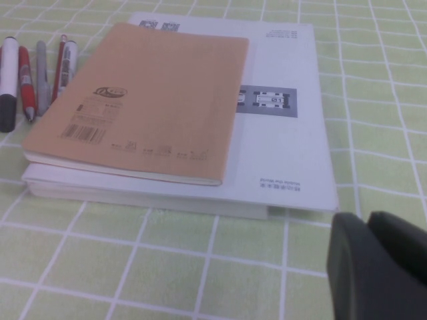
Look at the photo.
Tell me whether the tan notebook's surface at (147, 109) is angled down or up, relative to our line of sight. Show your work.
Normal (right, down, forward): (0.07, -0.73, -0.68)
Result: up

